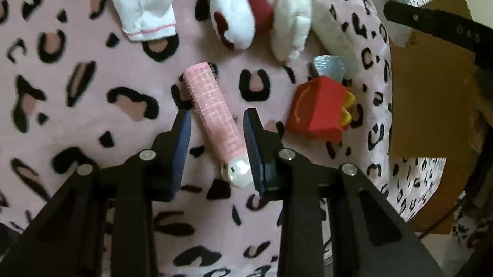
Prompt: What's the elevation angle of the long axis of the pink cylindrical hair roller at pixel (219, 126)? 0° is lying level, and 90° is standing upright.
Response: 7°

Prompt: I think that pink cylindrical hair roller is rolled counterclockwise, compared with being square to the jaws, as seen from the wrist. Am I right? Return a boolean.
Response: True

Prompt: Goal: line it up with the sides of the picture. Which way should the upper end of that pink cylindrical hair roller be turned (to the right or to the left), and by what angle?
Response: Turn it to the right by 22°

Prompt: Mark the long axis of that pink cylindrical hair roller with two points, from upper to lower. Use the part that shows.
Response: (195, 64) and (244, 187)

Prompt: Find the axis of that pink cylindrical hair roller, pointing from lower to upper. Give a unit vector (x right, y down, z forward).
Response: [-0.37, -0.92, -0.16]

